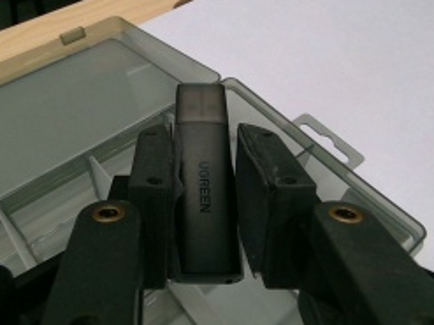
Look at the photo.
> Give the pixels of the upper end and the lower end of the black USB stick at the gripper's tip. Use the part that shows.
(x=199, y=83) and (x=209, y=282)
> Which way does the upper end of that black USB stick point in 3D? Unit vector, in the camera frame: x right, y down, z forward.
(-0.06, -0.88, 0.47)
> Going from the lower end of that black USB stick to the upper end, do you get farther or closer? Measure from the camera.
Farther.
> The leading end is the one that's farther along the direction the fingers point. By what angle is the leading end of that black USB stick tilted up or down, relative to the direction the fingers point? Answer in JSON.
{"direction": "up", "degrees": 44}
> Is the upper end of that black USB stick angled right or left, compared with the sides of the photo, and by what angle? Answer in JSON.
{"direction": "left", "degrees": 3}
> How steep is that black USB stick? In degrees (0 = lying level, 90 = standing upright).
8°.
